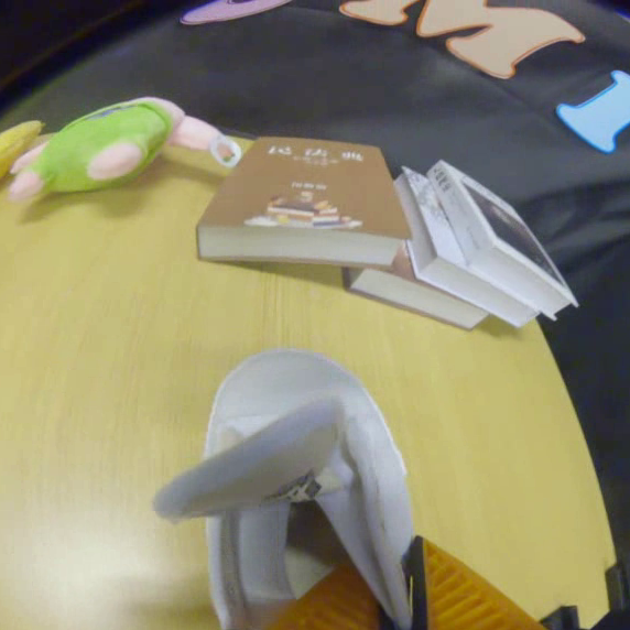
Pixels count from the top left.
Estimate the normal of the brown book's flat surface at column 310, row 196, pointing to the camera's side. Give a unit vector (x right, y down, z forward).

[0.13, -0.65, -0.75]

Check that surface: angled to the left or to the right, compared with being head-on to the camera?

right

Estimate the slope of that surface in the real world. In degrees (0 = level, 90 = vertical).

17 deg

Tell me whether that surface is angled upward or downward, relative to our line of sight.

up

